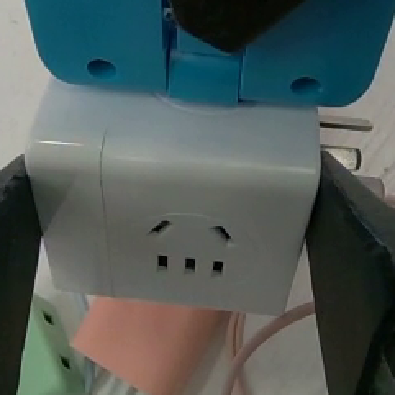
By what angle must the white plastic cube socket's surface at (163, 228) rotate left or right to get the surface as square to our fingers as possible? Turn it 5 degrees right
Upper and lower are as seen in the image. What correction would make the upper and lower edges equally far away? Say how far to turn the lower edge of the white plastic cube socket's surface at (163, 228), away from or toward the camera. Turn it 53 degrees toward the camera
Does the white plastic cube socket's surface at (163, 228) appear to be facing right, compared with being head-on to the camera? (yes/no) No
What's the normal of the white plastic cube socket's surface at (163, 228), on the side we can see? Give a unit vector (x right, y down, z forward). (-0.09, 0.77, -0.63)
